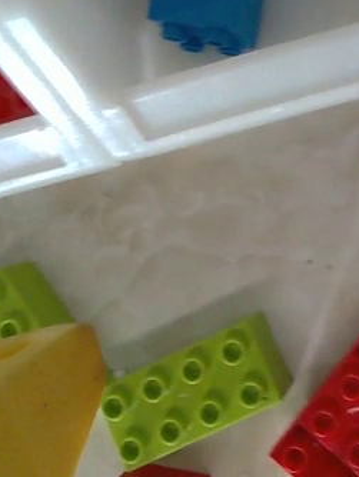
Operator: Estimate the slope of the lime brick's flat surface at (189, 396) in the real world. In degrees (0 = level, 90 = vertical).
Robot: 3°
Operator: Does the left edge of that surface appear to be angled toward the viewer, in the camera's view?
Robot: nope
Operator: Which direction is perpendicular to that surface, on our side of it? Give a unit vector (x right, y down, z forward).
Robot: x=-0.38, y=0.04, z=-0.93
